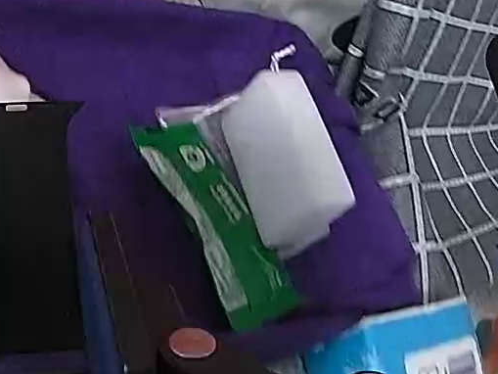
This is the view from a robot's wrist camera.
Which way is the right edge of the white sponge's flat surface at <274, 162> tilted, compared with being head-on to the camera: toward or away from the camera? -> toward
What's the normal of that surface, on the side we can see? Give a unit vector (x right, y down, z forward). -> [-0.68, 0.06, -0.73]
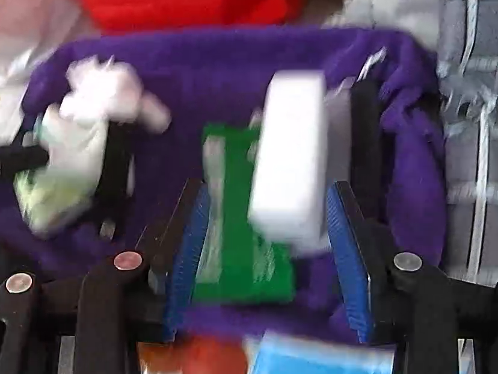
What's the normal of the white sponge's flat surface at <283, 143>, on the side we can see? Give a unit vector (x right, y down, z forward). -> [-0.28, -0.38, -0.88]
